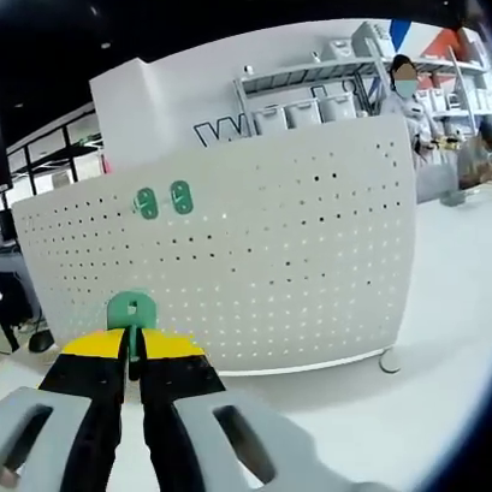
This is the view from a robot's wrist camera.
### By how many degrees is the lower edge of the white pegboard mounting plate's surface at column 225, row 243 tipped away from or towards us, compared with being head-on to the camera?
18 degrees away

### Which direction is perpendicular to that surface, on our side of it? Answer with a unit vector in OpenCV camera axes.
[-0.03, 0.32, -0.95]

